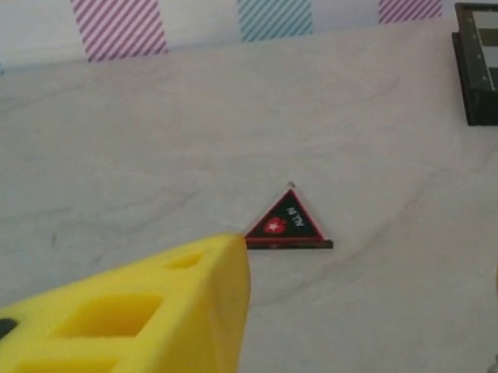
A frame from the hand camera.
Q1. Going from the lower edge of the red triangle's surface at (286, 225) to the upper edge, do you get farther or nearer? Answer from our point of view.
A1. farther

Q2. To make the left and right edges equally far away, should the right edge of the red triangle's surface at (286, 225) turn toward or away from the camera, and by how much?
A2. turn it away from the camera by 6 degrees

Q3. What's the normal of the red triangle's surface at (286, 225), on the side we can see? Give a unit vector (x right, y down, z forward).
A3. (-0.12, -0.70, -0.70)

